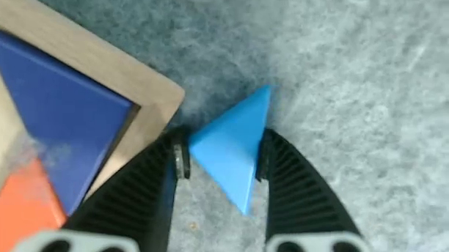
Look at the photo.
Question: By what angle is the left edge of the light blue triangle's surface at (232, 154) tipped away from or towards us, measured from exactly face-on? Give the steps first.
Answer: Normal (right, down, forward): [-0.03, 0.33, -0.94]
Result: 1° away from us.

